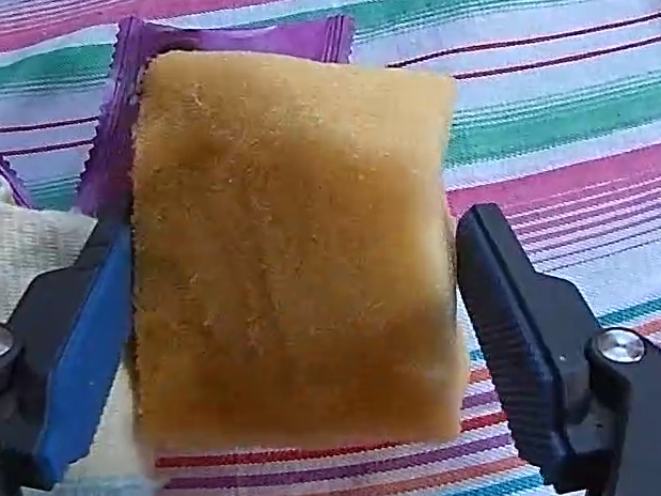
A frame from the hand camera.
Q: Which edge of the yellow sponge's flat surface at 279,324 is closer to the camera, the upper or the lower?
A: upper
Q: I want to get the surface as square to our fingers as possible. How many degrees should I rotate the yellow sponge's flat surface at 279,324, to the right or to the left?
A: turn it 5° right
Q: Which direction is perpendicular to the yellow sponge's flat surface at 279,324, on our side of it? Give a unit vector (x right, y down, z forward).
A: (-0.03, 0.22, -0.98)
